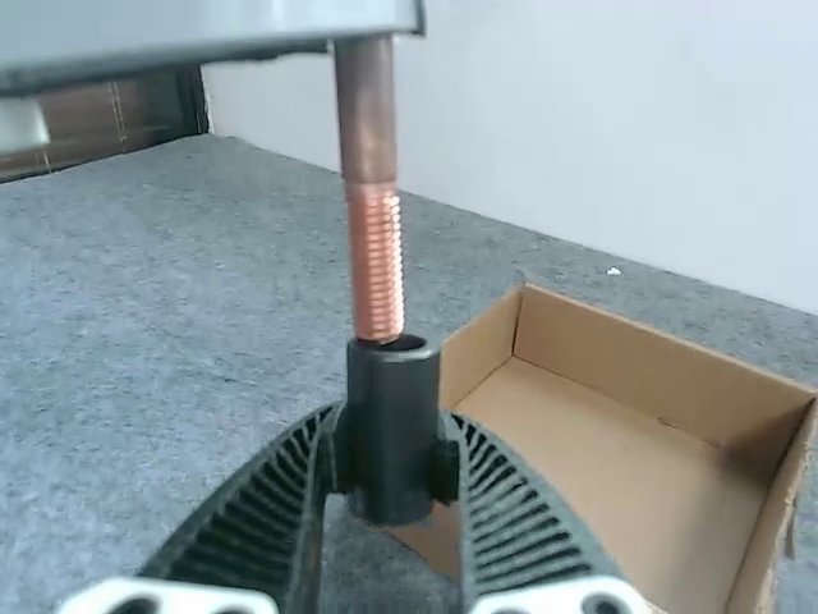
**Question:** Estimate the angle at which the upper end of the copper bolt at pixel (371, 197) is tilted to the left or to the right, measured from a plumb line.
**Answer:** left by 2°

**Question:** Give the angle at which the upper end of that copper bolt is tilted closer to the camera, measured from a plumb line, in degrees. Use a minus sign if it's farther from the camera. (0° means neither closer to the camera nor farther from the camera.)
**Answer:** -15

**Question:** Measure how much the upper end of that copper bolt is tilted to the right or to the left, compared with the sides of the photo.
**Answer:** left by 4°

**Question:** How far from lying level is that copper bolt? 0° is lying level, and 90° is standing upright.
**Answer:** 75°

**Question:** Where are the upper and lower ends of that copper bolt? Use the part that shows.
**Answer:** (360, 36) and (381, 342)

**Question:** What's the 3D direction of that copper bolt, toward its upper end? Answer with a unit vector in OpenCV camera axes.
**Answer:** [-0.05, -0.96, -0.29]

